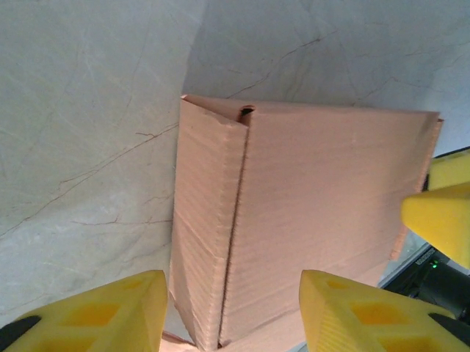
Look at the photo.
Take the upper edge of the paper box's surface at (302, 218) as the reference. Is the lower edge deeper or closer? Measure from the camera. deeper
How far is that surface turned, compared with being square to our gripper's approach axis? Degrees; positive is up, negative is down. 2
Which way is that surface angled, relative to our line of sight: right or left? right
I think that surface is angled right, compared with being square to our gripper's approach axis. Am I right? yes
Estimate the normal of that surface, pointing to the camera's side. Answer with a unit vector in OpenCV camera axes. x=0.58, y=0.33, z=-0.75
